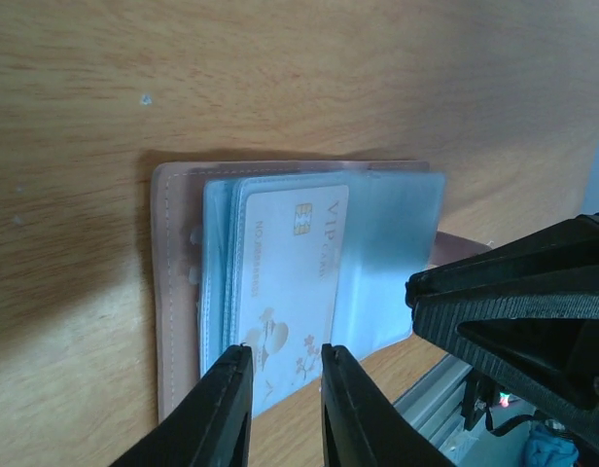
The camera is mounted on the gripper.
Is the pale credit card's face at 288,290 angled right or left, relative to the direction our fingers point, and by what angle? 45 deg right
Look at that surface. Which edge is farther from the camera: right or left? Right
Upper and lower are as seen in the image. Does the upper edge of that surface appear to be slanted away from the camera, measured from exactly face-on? No
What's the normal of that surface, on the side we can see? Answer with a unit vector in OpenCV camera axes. x=0.72, y=0.25, z=-0.65
